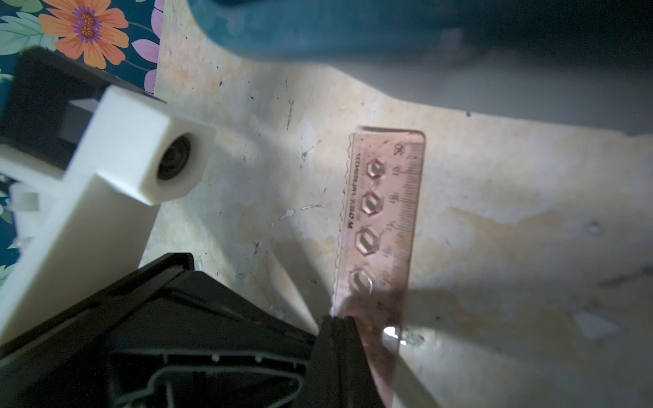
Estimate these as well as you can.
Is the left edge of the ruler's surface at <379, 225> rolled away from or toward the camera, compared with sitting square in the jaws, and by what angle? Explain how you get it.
Normal (right, down, forward): [-0.67, 0.01, -0.74]
Line between the fingertips: [1.00, 0.01, -0.05]
Result: Away from the camera by 39 degrees
